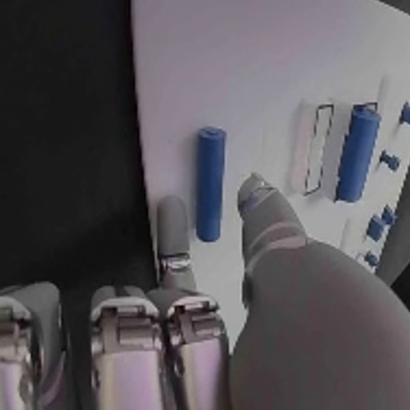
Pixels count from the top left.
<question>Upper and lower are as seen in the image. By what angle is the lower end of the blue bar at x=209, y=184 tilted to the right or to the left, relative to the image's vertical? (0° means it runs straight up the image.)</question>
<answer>Left by 3°.</answer>
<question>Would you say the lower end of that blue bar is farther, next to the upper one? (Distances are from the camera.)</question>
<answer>Yes.</answer>
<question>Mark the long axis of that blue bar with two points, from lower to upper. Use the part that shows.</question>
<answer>x=207, y=241 and x=212, y=128</answer>
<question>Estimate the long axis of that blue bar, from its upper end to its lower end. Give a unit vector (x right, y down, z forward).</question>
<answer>(-0.04, 0.85, 0.52)</answer>
